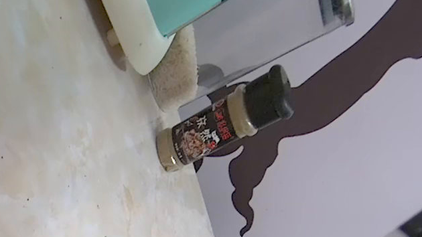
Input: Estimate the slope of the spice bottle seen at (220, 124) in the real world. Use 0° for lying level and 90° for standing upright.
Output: 84°
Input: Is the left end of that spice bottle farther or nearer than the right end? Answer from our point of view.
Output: farther
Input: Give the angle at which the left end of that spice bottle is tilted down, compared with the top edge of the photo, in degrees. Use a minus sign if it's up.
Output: 29
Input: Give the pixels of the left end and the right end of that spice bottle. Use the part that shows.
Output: (159, 158) and (290, 85)
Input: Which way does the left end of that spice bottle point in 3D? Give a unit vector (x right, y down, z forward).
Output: [-0.88, 0.40, 0.25]
